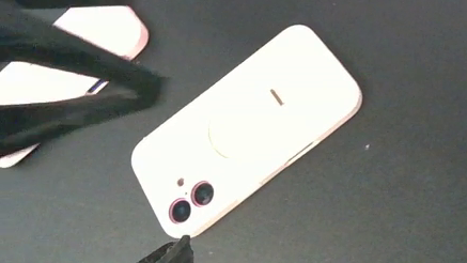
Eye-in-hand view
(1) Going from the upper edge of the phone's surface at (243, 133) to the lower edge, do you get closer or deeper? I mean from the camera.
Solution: closer
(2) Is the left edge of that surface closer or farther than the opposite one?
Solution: farther
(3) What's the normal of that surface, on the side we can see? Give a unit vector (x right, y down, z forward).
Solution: (-0.43, -0.26, -0.86)
